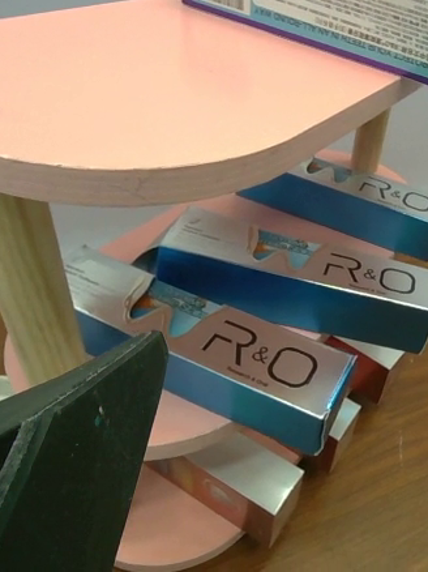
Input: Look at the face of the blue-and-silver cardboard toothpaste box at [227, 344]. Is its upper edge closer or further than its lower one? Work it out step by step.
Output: Normal (right, down, forward): x=-0.01, y=-0.74, z=-0.67
Result: further
